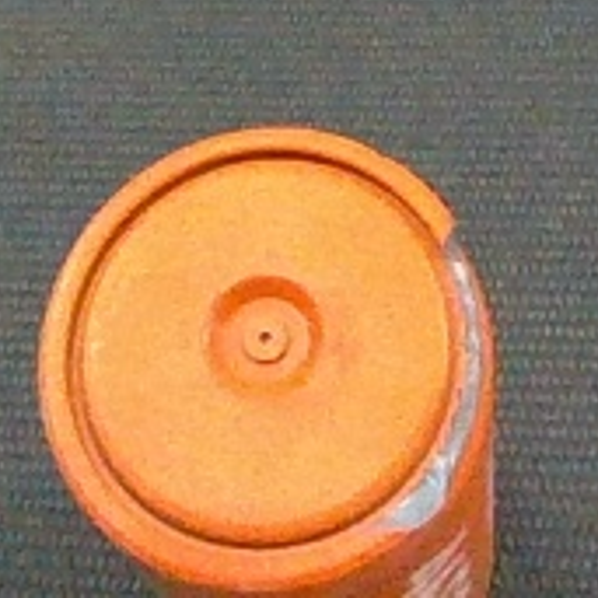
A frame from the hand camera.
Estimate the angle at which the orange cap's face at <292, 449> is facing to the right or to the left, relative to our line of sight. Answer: left by 5°
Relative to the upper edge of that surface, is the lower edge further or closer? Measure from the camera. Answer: closer
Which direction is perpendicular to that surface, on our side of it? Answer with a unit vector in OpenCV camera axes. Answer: (-0.08, -0.38, -0.92)
